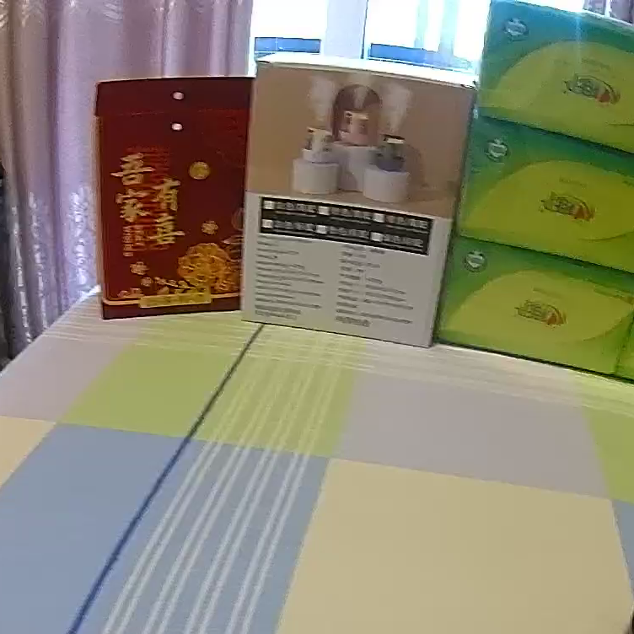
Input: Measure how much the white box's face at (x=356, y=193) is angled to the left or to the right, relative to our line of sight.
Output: 6° left
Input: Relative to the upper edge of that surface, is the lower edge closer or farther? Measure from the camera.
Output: farther
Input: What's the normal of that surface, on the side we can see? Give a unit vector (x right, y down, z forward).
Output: [-0.16, 0.36, -0.92]
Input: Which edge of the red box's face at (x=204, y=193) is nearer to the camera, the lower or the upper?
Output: upper
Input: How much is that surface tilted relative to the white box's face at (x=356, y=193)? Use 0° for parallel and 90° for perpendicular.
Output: 22°
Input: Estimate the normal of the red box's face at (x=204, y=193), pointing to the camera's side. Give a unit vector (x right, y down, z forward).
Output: [0.21, 0.44, -0.87]
